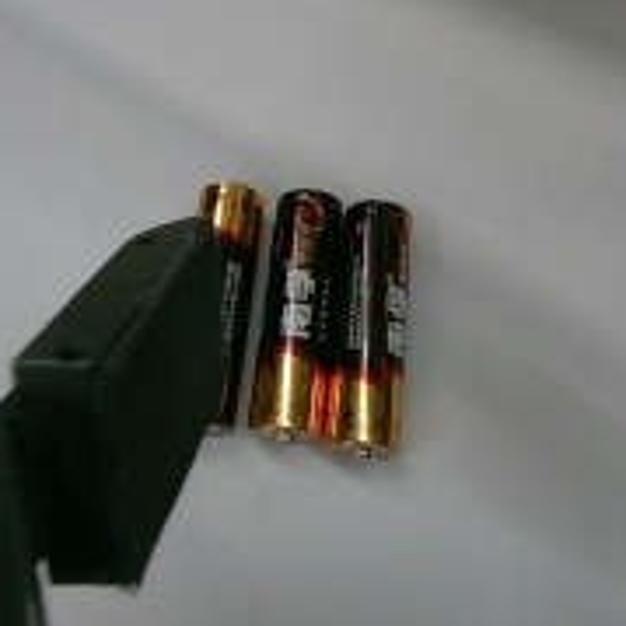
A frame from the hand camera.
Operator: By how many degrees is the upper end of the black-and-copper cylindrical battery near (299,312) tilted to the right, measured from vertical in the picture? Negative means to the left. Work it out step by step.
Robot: Ends: upper (314,190); lower (283,440)
Result: 7
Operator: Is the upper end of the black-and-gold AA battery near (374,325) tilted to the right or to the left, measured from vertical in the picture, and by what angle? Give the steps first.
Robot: Ends: upper (384,201); lower (363,454)
Result: to the right by 5 degrees
